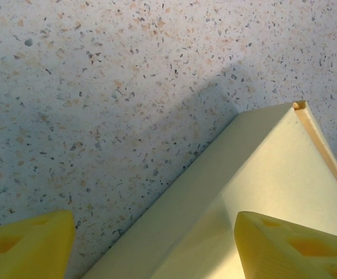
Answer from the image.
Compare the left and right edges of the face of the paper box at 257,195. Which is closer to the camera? The left edge
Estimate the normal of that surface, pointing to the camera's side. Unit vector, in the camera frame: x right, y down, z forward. [0.46, 0.01, -0.89]
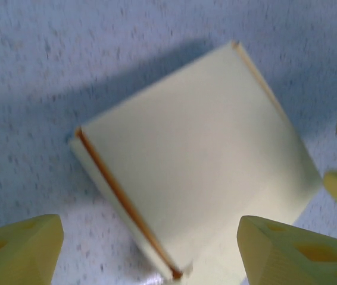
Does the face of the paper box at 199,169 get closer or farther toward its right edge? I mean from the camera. Farther
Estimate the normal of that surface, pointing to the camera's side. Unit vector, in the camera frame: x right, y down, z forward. [0.40, -0.20, -0.89]
